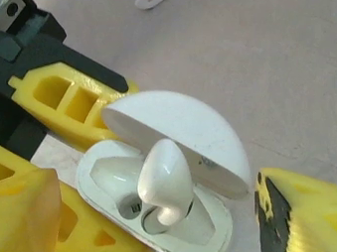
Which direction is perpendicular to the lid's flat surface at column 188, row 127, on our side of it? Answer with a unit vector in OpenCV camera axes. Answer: [0.08, -0.42, -0.90]
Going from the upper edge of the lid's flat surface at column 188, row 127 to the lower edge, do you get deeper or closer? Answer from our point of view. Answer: closer
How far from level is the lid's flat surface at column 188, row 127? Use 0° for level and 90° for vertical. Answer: 29°
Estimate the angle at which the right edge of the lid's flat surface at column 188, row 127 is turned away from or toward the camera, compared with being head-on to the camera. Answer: away by 8°
